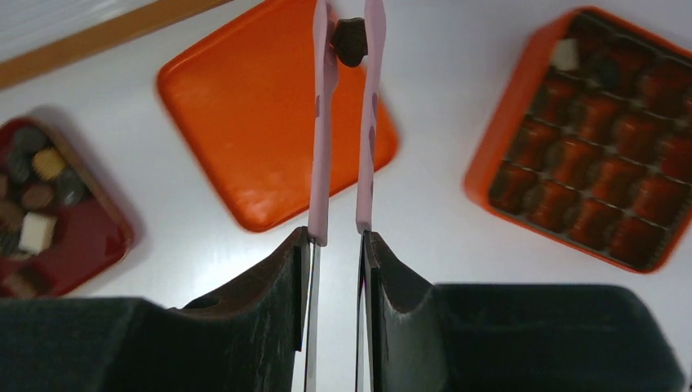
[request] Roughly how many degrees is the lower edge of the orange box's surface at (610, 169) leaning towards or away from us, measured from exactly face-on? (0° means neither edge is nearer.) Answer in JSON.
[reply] {"direction": "away", "degrees": 7}
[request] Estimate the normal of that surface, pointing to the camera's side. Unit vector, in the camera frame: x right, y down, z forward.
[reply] x=-0.08, y=0.17, z=-0.98
